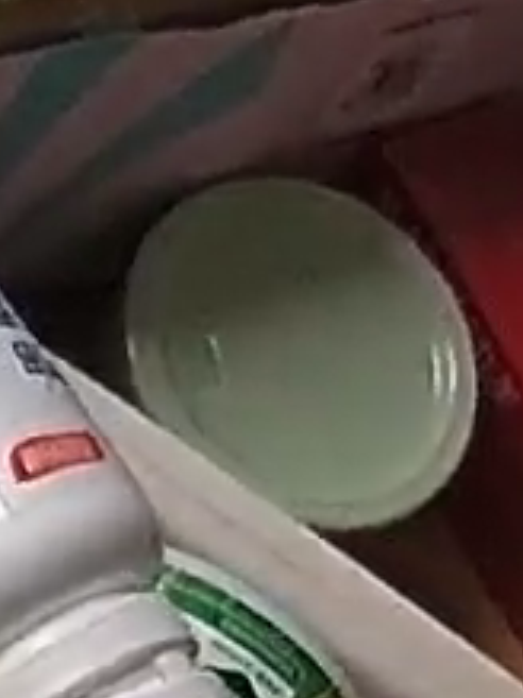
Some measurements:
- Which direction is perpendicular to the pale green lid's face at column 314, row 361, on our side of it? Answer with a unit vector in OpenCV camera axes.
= [0.34, -0.42, -0.84]
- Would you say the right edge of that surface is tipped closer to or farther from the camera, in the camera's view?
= Farther
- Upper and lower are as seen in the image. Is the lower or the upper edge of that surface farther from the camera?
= Upper
